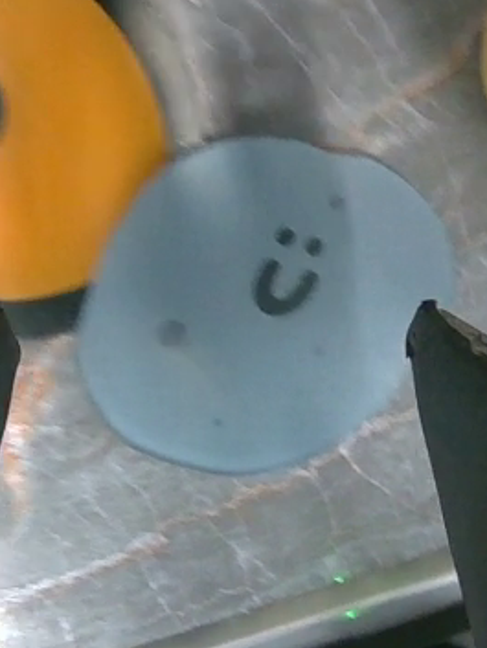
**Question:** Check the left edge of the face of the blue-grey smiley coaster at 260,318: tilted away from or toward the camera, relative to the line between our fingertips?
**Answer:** toward the camera

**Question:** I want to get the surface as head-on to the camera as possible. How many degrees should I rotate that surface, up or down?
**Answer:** turn it up by 24°

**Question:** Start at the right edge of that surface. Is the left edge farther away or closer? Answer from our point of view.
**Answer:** closer

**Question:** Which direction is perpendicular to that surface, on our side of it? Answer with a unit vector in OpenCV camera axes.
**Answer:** [0.22, 0.40, -0.89]

